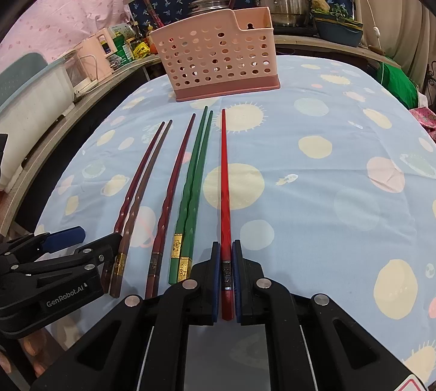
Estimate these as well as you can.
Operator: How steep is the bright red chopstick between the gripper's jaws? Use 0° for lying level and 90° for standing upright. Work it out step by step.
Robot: Ends: upper (223, 109); lower (228, 320)
Axis, lower to upper (right, down, forward): x=0.01, y=-0.78, z=0.62
Up: x=-0.24, y=-0.57, z=-0.79
Result: 2°
